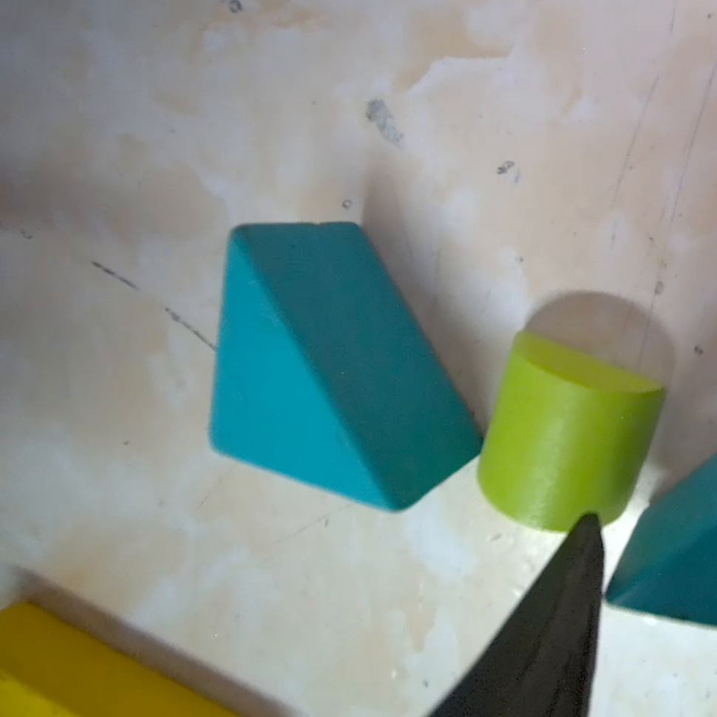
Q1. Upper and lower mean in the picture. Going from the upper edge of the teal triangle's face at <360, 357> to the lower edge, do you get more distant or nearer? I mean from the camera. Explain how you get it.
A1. Normal (right, down, forward): x=0.56, y=-0.46, z=-0.69
Result: Nearer

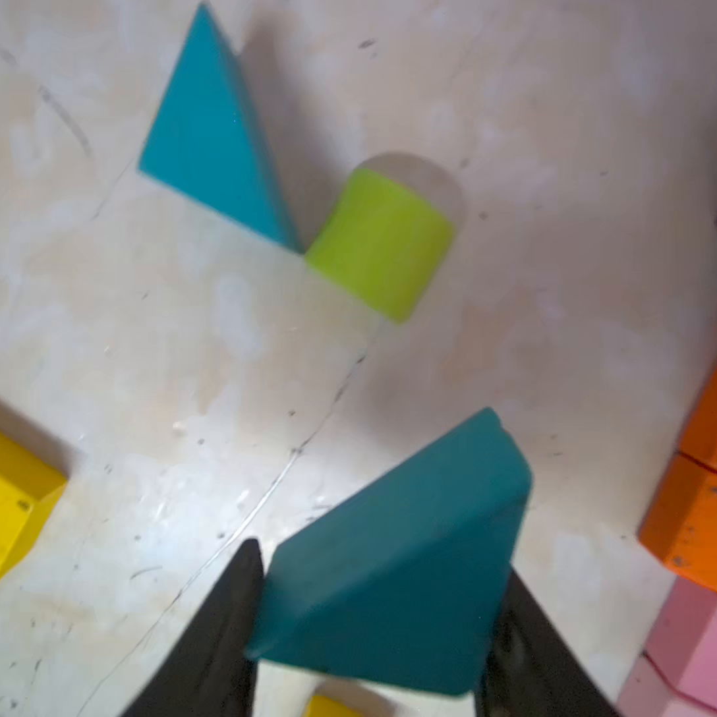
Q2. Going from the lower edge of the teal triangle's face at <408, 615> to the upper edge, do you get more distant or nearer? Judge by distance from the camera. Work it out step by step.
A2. Normal (right, down, forward): x=0.01, y=0.25, z=-0.97
Result: Nearer

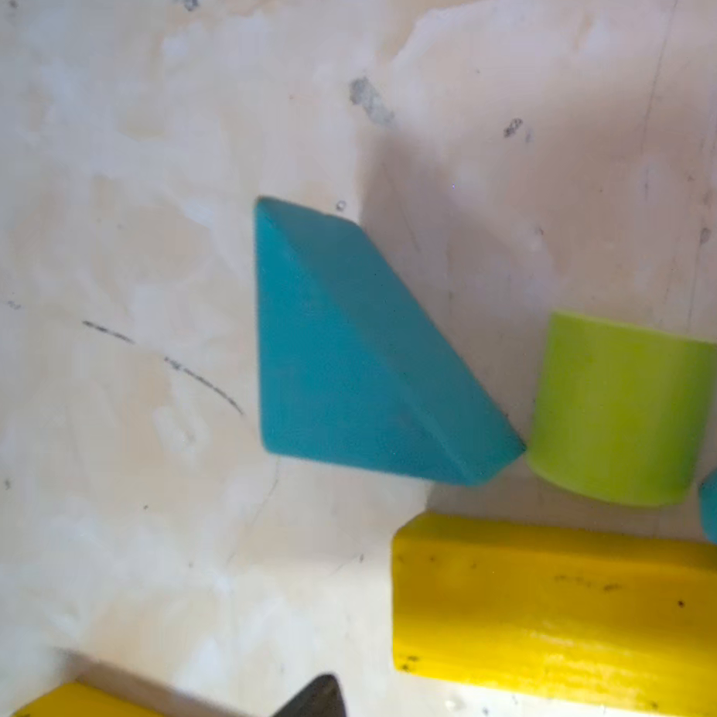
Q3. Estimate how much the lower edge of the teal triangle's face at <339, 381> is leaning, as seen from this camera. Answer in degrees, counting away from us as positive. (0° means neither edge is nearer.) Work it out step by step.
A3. Normal (right, down, forward): x=-0.54, y=0.07, z=-0.84
Result: 7

